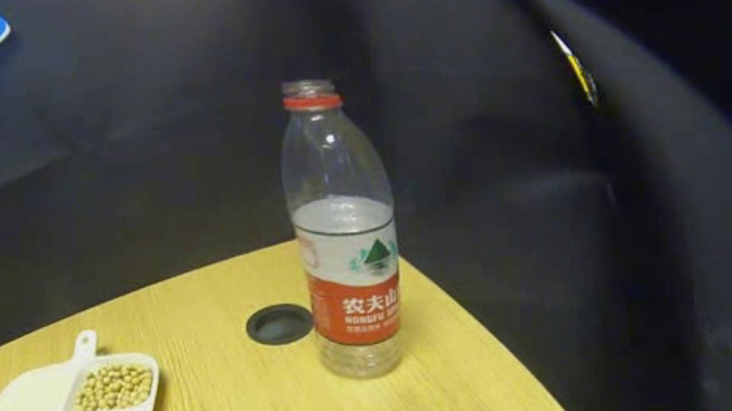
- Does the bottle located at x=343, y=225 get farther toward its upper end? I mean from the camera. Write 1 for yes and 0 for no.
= 0
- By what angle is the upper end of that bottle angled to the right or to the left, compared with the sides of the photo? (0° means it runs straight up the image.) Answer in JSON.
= {"direction": "left", "degrees": 10}
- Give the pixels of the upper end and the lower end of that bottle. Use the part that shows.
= x=307, y=79 and x=358, y=377
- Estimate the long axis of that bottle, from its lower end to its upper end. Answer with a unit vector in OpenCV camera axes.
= [-0.08, -0.98, -0.20]
